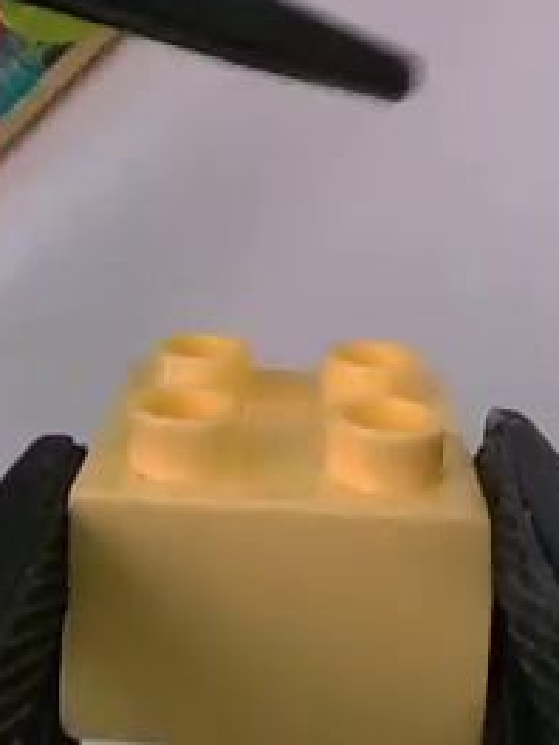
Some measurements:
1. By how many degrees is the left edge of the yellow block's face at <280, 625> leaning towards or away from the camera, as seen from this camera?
away by 2°
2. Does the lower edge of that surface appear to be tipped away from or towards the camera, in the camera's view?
away
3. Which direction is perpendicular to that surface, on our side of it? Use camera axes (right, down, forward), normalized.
x=-0.03, y=0.35, z=-0.94
